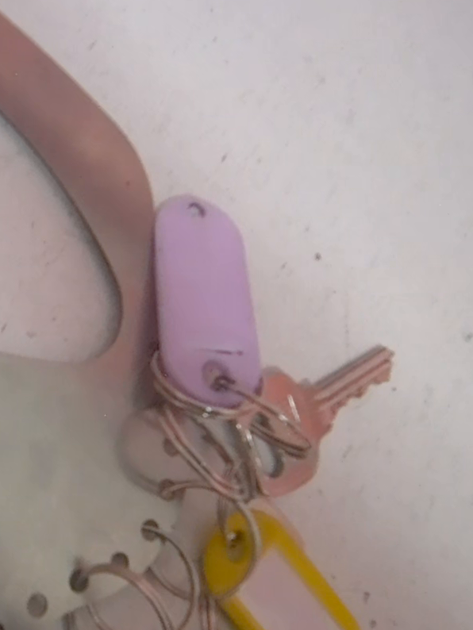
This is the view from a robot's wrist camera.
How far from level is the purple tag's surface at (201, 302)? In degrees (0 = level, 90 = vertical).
9 degrees
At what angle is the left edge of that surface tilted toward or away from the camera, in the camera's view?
31 degrees toward the camera
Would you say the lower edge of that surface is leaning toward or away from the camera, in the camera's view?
toward the camera
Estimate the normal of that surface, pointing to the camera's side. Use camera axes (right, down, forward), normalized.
[0.52, -0.33, -0.78]
